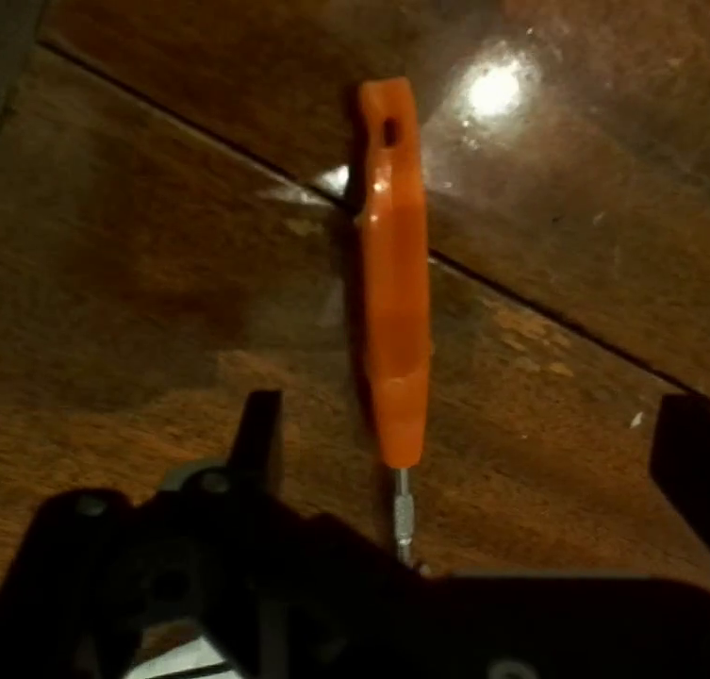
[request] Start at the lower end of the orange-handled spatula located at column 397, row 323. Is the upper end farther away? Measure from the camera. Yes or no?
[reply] No
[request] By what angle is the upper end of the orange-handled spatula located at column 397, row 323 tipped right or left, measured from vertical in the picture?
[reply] Left by 1°
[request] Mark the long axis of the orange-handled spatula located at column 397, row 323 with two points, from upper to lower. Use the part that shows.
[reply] column 393, row 77 and column 402, row 565
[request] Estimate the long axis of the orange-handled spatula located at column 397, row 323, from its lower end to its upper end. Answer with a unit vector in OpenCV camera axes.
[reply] (-0.04, -0.92, -0.40)
